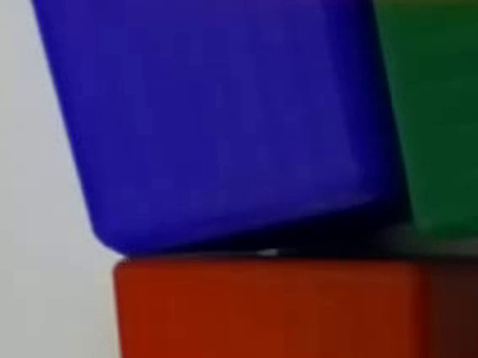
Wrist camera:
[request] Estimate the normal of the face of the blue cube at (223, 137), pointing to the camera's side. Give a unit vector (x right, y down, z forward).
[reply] (-0.46, 0.01, -0.89)
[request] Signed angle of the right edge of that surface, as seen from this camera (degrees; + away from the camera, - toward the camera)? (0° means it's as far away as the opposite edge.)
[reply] -28
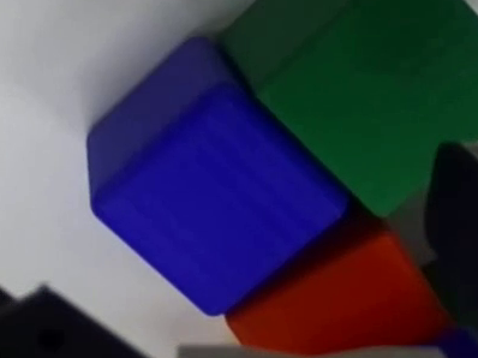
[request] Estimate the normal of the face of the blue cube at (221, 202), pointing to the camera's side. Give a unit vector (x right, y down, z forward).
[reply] (0.20, 0.43, -0.88)
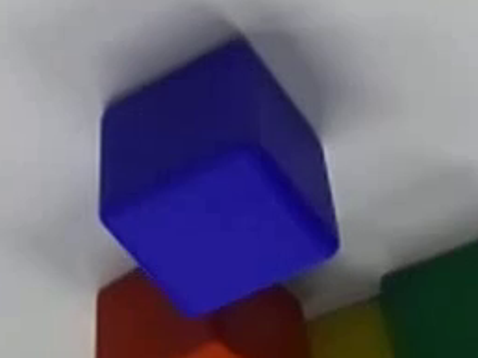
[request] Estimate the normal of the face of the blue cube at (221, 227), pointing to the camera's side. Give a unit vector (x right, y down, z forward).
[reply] (0.06, 0.66, -0.75)
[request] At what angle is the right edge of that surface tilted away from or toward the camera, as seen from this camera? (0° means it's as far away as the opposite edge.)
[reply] Away from the camera by 4°
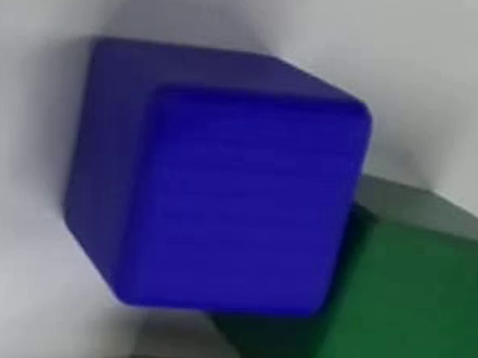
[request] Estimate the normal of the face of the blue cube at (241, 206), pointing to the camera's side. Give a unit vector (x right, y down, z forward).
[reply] (0.38, 0.34, -0.86)
